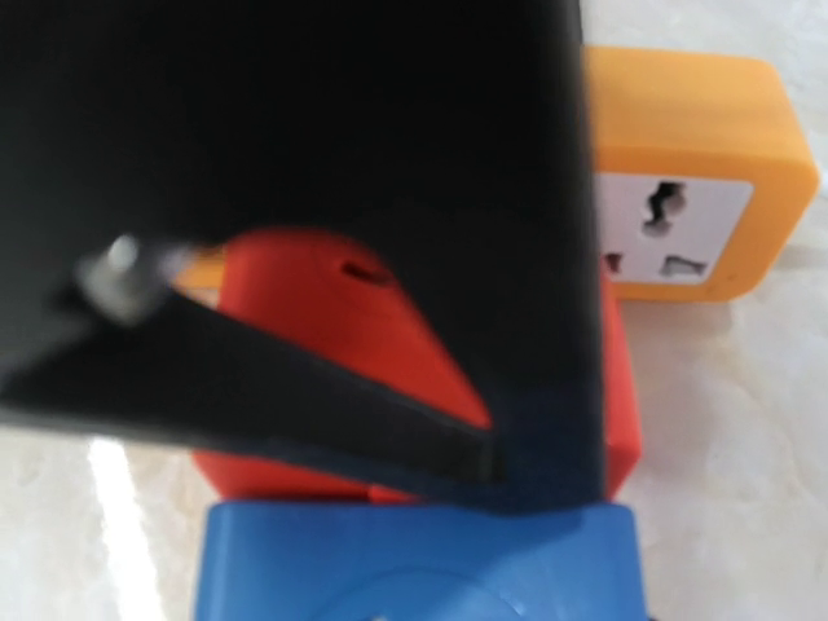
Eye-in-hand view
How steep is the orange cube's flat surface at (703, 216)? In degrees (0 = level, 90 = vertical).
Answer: 86 degrees
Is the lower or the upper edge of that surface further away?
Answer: The lower edge
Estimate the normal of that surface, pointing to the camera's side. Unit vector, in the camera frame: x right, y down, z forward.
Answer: (-0.06, 0.86, -0.51)
